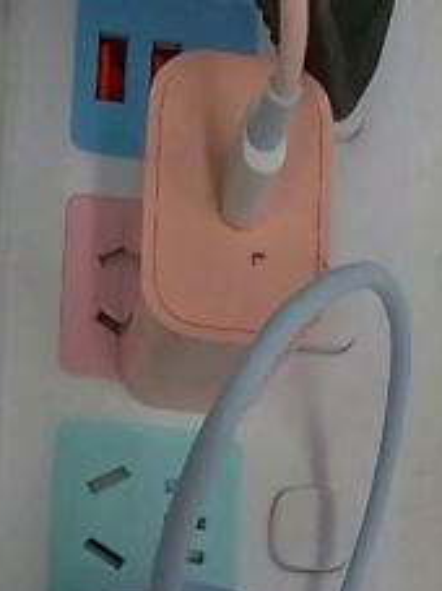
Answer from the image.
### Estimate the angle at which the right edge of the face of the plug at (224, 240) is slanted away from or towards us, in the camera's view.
away by 4°

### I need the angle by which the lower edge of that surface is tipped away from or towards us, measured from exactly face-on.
towards by 20°

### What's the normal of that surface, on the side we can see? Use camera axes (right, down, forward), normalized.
x=0.07, y=-0.29, z=-0.95

